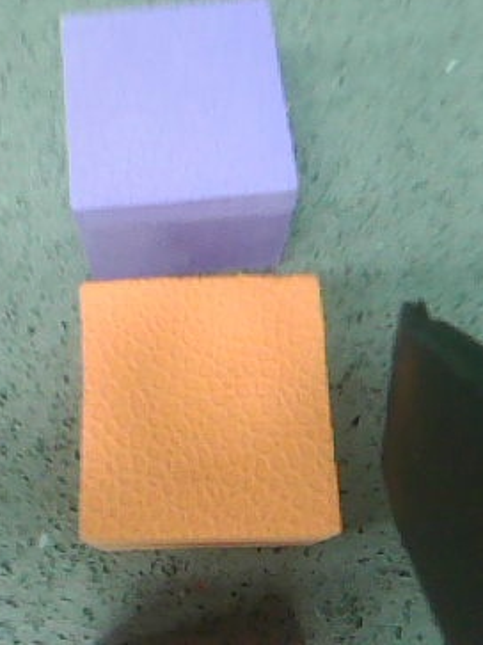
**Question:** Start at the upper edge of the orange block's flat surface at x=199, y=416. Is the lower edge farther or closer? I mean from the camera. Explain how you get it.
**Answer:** Normal (right, down, forward): x=0.05, y=-0.28, z=-0.96
Result: closer

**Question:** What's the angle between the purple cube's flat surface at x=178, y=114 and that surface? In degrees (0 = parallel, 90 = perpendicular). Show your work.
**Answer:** Normal (right, down, forward): x=0.05, y=-0.26, z=-0.96
Other normal: x=0.05, y=-0.28, z=-0.96
Result: 1 degree

